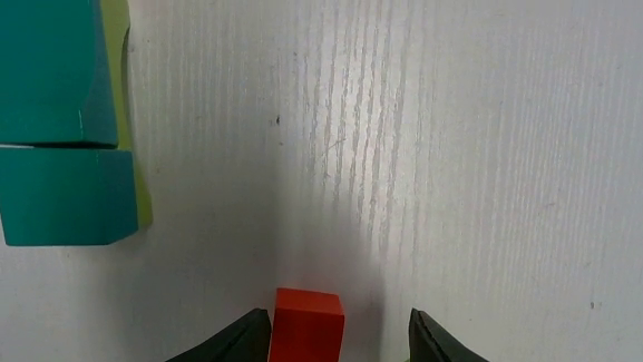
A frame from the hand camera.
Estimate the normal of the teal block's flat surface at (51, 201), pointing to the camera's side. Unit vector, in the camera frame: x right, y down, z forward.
x=0.11, y=0.03, z=-0.99

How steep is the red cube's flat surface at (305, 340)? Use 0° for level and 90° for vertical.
2 degrees

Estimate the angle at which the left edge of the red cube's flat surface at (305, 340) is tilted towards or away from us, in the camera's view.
2 degrees towards

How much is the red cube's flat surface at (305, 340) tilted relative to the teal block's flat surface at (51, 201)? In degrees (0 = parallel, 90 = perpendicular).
3 degrees

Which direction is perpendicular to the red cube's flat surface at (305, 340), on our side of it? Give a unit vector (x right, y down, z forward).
x=0.07, y=-0.01, z=-1.00

